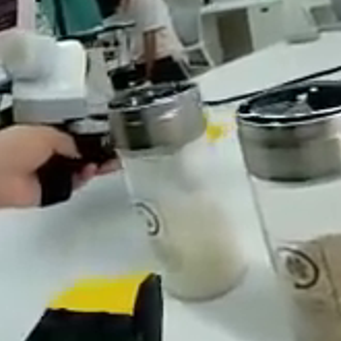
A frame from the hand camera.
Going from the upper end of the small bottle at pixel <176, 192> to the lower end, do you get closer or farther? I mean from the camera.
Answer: farther
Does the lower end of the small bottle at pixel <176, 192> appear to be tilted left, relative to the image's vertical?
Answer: no
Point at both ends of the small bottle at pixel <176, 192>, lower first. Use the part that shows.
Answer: <213, 298> and <146, 85>
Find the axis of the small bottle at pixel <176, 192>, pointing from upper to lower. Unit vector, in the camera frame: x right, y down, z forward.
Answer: x=0.26, y=0.91, z=0.34
